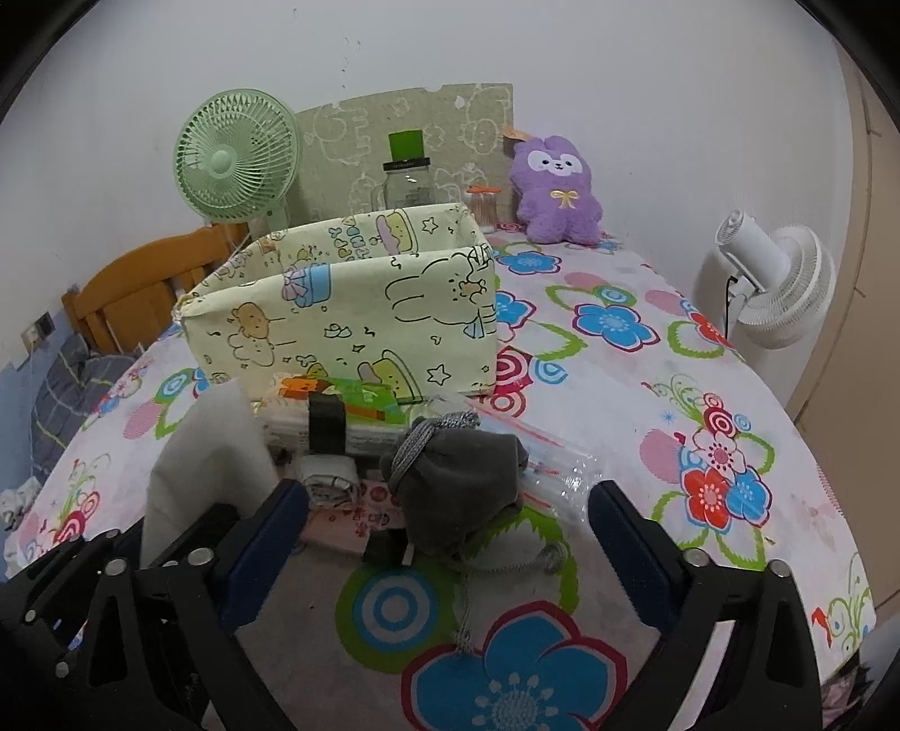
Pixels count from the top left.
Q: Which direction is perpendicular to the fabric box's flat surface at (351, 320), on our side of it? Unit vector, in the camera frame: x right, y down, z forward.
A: (0.08, 0.59, -0.80)
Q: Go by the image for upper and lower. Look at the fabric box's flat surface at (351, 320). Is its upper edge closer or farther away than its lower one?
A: Closer
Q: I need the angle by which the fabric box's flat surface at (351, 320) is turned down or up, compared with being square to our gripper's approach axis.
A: 25° down
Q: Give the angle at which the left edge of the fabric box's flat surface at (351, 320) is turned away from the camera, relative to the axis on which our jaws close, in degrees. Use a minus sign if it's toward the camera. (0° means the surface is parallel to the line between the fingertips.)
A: -4
